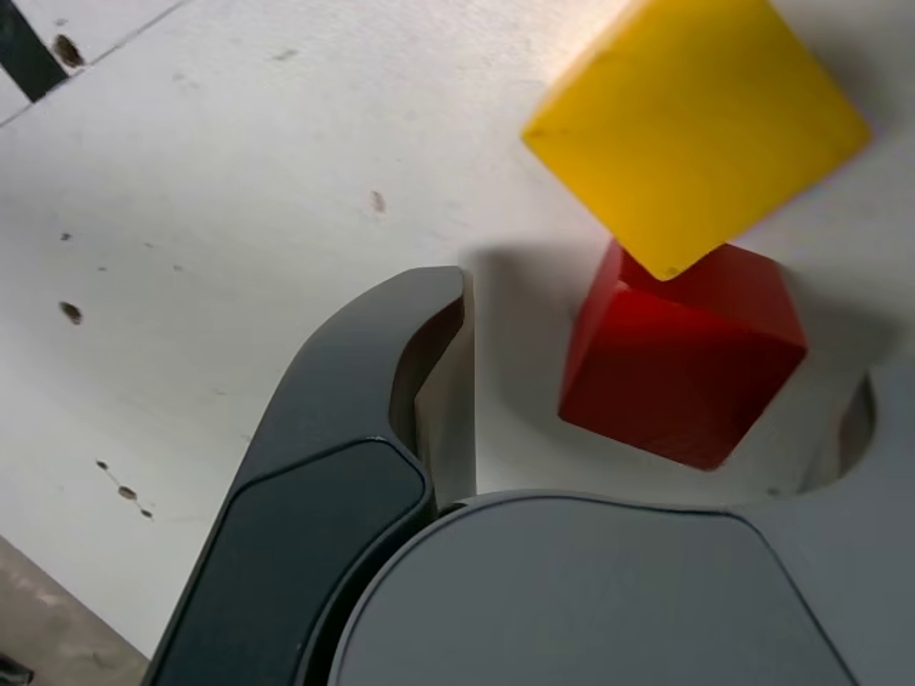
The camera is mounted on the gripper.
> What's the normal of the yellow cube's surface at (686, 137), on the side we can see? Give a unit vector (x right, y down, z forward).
x=-0.23, y=0.50, z=-0.84
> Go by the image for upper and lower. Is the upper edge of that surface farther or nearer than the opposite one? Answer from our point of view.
nearer
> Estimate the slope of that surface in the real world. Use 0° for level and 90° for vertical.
4 degrees
